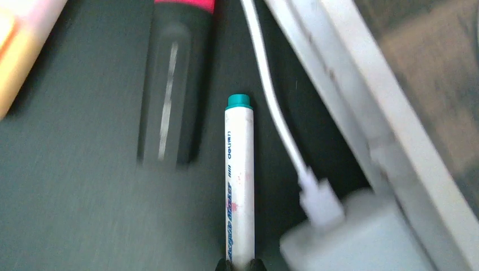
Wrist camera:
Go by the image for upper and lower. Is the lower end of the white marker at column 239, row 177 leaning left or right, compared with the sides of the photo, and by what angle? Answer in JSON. {"direction": "right", "degrees": 1}
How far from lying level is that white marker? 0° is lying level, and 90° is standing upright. 1 degree.
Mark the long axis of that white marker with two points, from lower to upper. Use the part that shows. column 241, row 270 and column 238, row 94
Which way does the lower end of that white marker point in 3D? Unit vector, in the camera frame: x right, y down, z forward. x=0.01, y=1.00, z=-0.08
